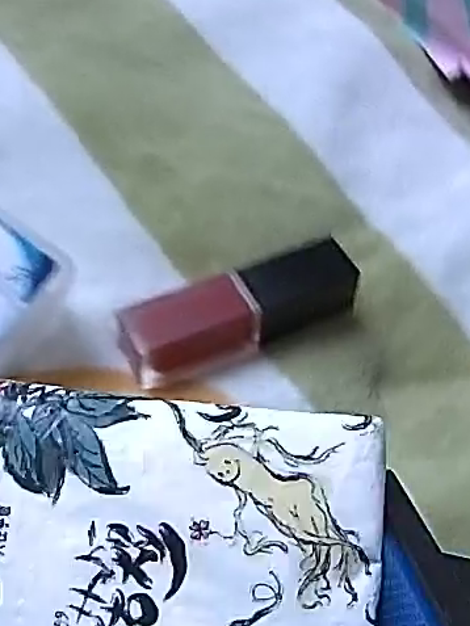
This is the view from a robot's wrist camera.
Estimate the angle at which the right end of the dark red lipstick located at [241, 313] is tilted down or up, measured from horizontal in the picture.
21 degrees up
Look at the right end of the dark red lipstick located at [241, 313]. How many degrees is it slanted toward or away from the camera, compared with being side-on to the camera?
19 degrees away from the camera
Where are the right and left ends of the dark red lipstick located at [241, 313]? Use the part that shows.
[358, 269] and [123, 357]
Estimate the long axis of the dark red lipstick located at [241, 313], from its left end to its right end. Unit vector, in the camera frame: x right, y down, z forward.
x=0.89, y=-0.33, z=0.31
